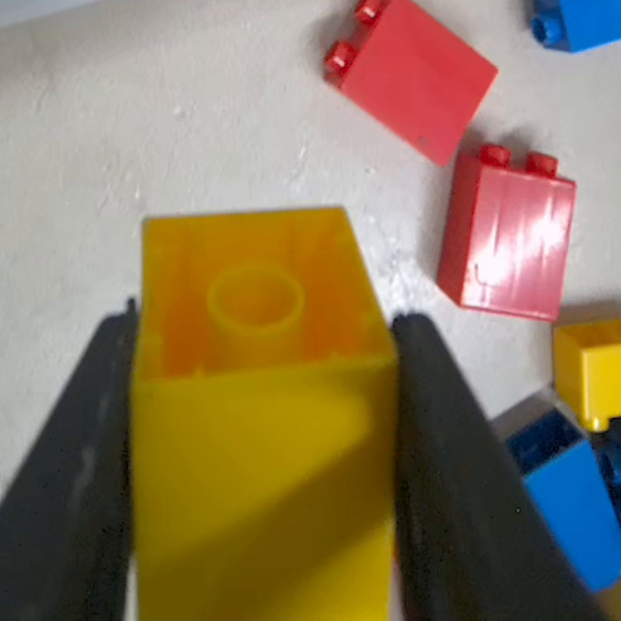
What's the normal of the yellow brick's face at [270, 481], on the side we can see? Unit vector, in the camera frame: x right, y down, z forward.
(0.15, 0.56, -0.81)

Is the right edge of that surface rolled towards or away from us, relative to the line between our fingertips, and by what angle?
Away by 6 degrees

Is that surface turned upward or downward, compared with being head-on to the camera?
Down

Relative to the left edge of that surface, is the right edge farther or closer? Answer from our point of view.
Farther

